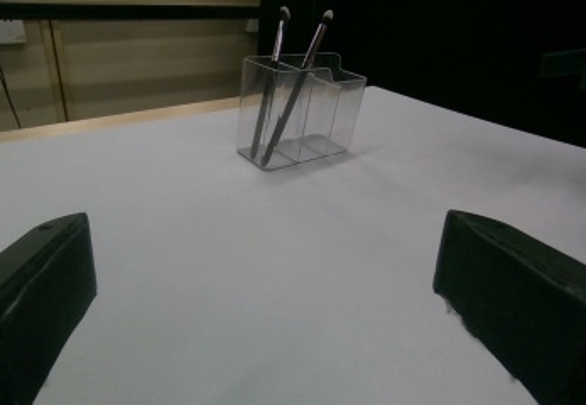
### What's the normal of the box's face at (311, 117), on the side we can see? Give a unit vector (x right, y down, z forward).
[0.63, 0.51, -0.59]

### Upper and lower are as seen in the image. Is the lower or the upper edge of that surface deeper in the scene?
Lower.

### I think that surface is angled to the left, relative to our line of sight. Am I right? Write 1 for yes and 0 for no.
0

